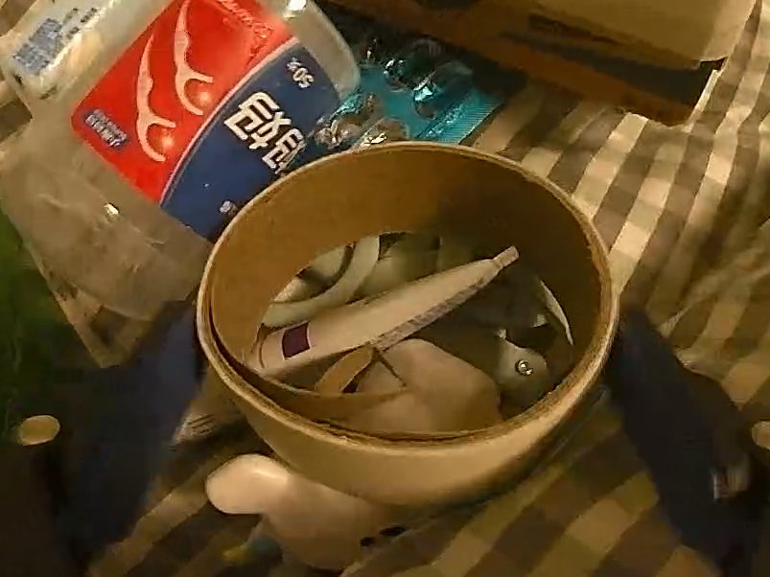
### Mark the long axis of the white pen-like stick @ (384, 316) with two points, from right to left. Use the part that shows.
(520, 258) and (246, 367)

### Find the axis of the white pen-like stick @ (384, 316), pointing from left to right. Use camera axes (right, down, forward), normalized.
x=0.92, y=-0.38, z=-0.13

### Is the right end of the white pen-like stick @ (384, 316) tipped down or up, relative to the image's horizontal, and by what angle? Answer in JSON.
{"direction": "up", "degrees": 22}

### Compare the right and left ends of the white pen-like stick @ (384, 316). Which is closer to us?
The right end

